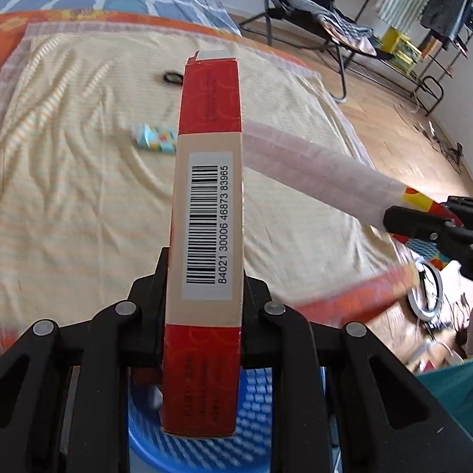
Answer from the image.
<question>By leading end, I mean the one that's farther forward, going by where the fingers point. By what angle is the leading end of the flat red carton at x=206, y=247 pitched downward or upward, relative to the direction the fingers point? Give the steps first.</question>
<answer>Ends: upper x=215, y=52; lower x=194, y=438
Axis, lower to upper (right, down, forward): [0.02, -0.98, 0.20]
Fingers: [-0.14, -0.43, 0.89]
Result: Upward by 53 deg.</answer>
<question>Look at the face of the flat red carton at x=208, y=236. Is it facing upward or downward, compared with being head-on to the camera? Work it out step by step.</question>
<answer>Normal (right, down, forward): [0.06, -0.21, -0.98]
Result: Upward.</answer>
